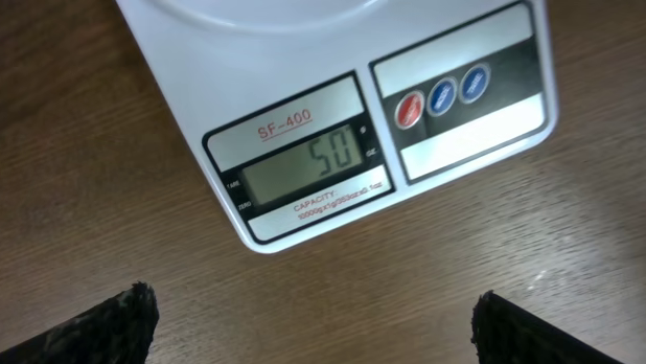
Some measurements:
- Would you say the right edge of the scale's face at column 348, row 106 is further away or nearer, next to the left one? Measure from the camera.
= further away
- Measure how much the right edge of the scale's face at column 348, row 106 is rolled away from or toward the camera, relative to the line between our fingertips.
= 6° away from the camera
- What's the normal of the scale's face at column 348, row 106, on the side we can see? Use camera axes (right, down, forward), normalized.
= x=0.10, y=0.29, z=-0.95
